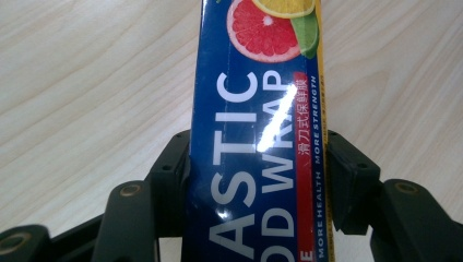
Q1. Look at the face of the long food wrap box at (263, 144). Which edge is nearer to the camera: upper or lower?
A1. lower

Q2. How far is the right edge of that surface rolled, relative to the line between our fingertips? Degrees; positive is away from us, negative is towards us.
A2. -3

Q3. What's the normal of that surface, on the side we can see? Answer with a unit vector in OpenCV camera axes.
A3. [-0.05, -0.27, -0.96]

